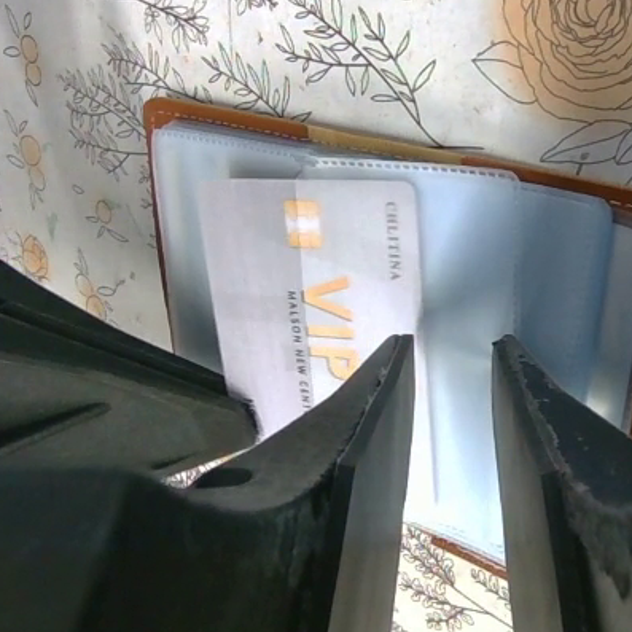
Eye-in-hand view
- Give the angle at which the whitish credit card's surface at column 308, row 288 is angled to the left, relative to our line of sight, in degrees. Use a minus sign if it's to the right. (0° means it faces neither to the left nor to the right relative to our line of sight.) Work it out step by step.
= Normal (right, down, forward): [-0.48, 0.35, -0.80]
Result: 31
